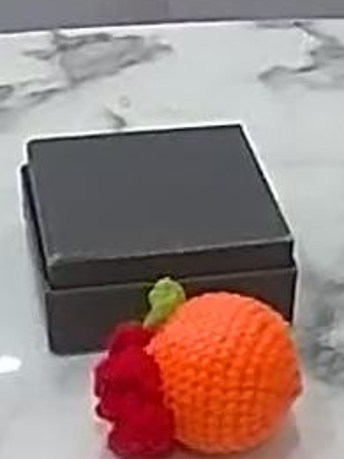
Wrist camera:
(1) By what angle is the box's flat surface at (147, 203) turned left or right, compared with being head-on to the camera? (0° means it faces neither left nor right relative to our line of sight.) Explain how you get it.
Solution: Normal (right, down, forward): (0.02, -0.83, -0.55)
Result: right by 1°
